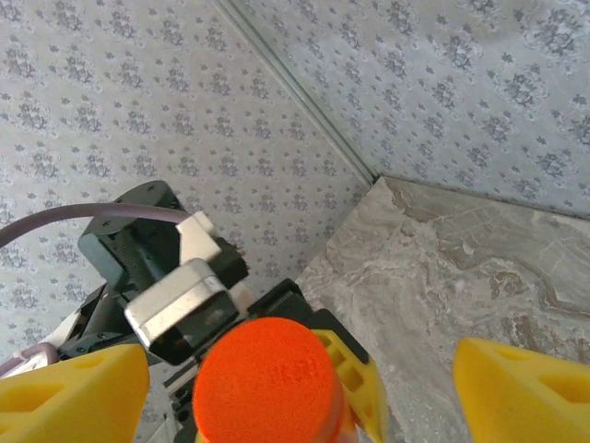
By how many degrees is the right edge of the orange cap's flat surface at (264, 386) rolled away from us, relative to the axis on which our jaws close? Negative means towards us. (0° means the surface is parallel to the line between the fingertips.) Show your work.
Normal (right, down, forward): (-0.15, -0.62, -0.77)
Line between the fingertips: (1.00, -0.02, -0.01)
Result: -7
